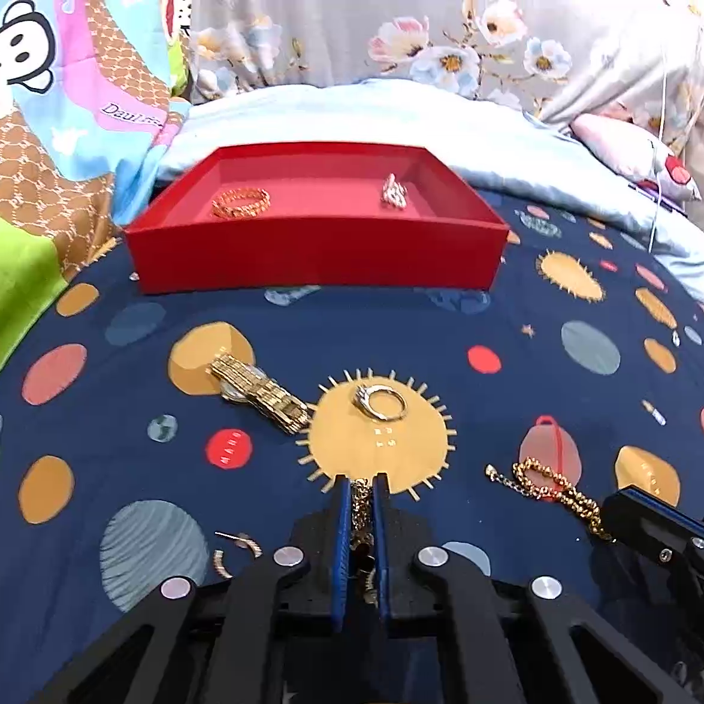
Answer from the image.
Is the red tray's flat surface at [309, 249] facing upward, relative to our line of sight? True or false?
False
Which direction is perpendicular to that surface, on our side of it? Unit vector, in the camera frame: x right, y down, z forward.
[0.07, 0.70, -0.71]
